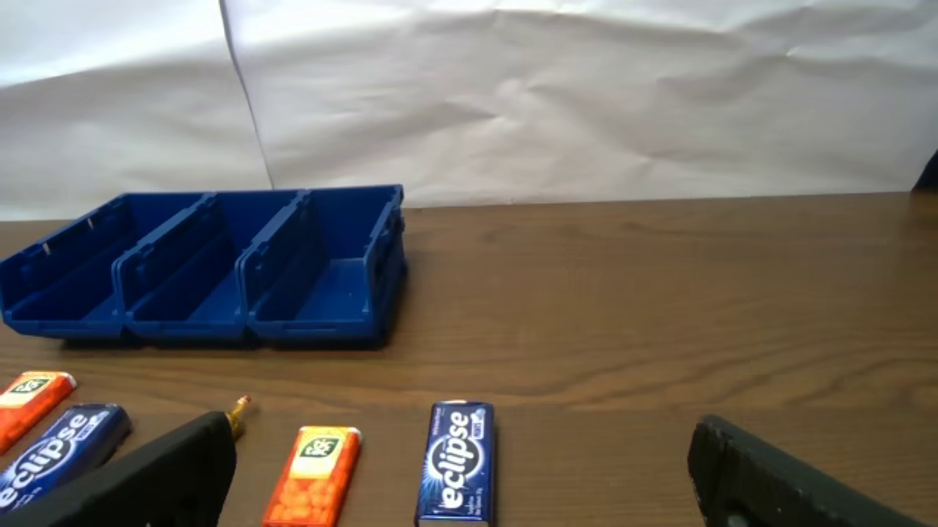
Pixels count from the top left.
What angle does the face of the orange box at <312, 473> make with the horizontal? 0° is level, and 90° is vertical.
1°
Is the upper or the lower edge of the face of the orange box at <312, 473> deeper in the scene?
the upper edge
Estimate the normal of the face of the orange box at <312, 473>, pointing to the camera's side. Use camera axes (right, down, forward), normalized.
[-0.04, -0.86, -0.52]
